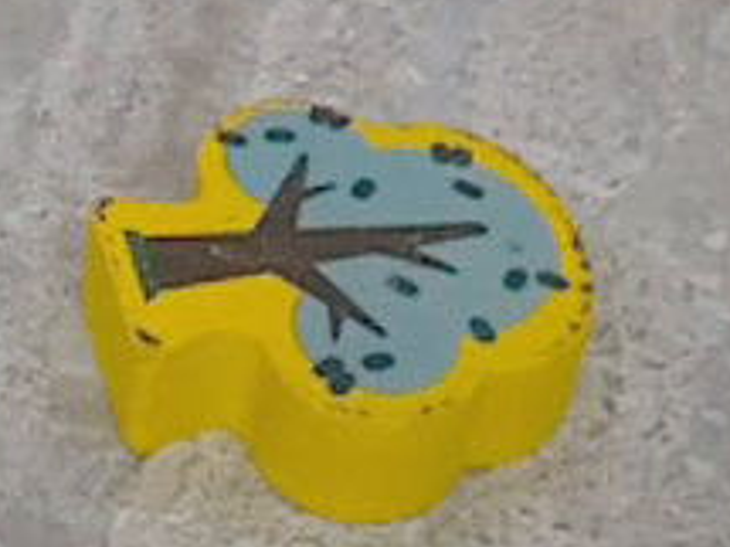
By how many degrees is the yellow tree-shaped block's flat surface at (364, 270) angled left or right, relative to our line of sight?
Right by 11 deg
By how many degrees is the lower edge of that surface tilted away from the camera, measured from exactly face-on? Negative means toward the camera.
-51
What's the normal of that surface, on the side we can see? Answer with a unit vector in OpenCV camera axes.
(0.12, -0.77, -0.63)
